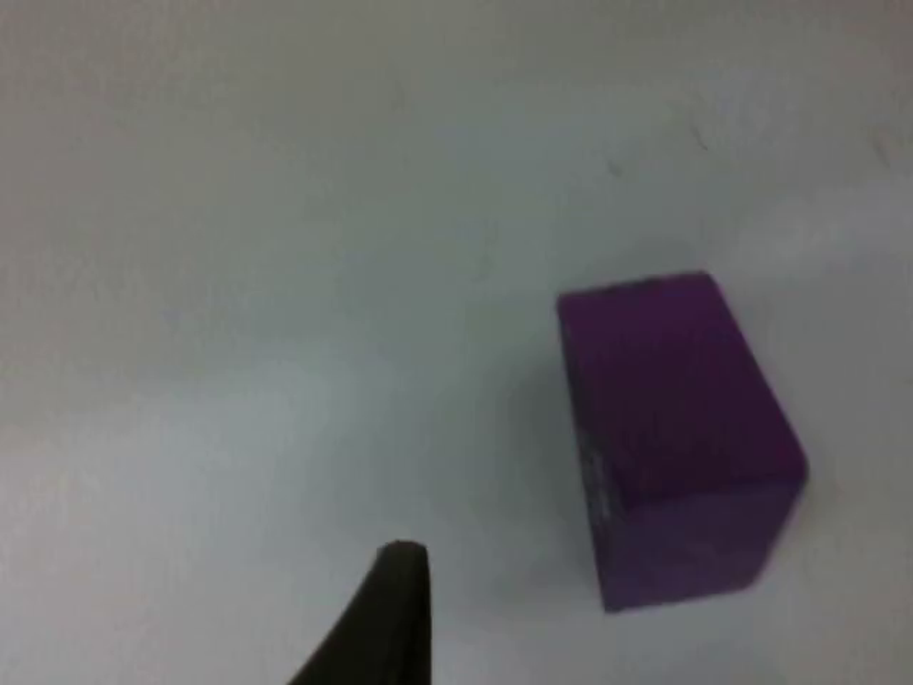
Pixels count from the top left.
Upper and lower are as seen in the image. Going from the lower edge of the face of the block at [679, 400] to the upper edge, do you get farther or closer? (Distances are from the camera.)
Farther
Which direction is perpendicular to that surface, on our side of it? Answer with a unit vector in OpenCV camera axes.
x=-0.09, y=-0.68, z=-0.73
